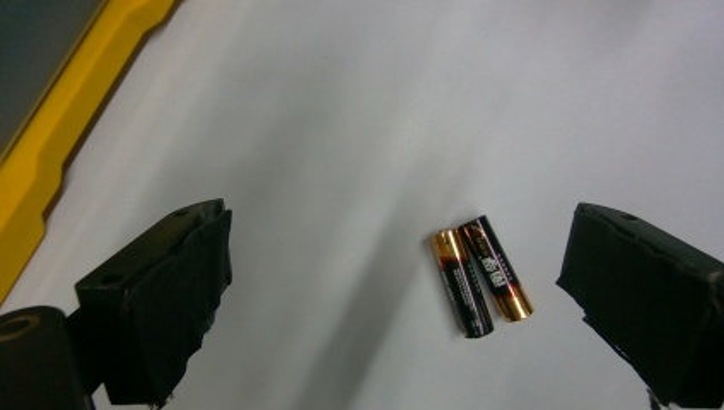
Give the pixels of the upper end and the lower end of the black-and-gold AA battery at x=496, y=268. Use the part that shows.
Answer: x=472, y=221 and x=522, y=319
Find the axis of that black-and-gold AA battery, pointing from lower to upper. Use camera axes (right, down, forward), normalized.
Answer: x=-0.43, y=-0.90, z=0.12
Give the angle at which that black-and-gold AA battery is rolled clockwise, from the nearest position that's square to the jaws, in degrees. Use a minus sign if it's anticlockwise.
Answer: -28
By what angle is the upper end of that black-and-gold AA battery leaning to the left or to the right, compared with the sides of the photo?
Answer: 27 degrees left
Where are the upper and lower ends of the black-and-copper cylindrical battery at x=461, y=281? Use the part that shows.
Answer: x=443, y=230 and x=480, y=336
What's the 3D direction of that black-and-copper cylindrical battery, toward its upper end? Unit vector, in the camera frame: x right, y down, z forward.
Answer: x=-0.31, y=-0.94, z=0.11
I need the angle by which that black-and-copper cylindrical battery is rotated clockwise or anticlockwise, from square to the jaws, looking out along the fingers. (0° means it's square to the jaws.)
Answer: 20 degrees anticlockwise
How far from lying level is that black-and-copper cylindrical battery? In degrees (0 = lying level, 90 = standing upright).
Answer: 1 degree
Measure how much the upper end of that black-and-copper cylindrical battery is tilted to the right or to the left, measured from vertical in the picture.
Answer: 19 degrees left
